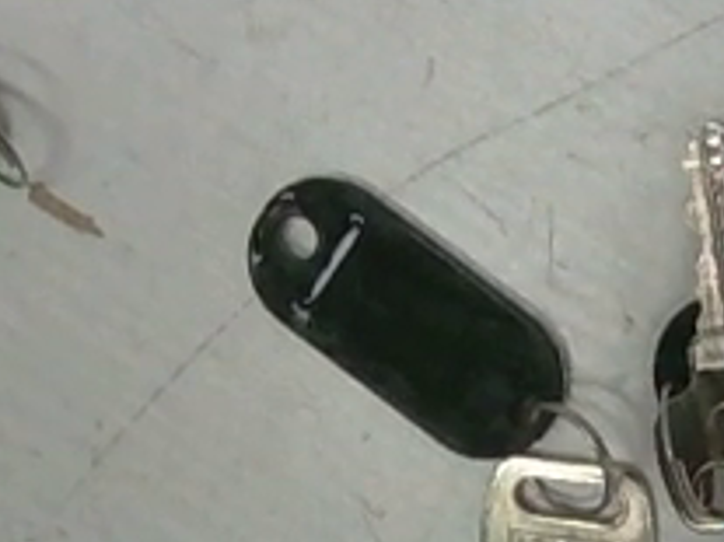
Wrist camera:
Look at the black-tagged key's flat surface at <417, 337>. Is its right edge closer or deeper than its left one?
closer
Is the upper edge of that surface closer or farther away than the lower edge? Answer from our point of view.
closer
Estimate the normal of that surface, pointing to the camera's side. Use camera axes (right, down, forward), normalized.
(-0.35, 0.20, -0.91)
